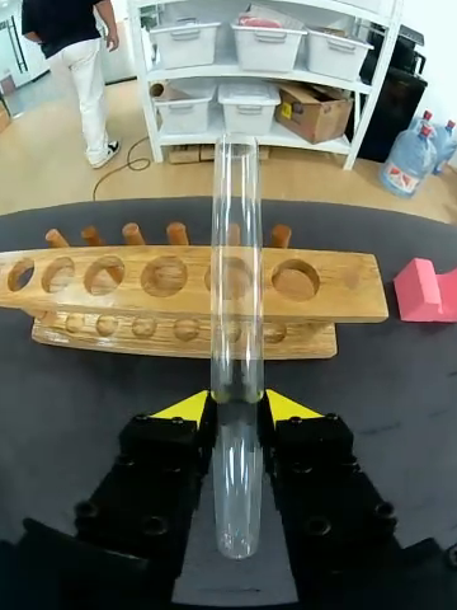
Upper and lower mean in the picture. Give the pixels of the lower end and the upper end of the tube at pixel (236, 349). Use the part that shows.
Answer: (239, 558) and (238, 135)
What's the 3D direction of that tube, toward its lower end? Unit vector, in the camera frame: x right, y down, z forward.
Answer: (0.00, 1.00, -0.09)
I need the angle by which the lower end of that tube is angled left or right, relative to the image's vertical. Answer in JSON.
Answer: {"direction": "none", "degrees": 0}
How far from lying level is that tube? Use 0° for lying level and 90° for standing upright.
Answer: 18°.
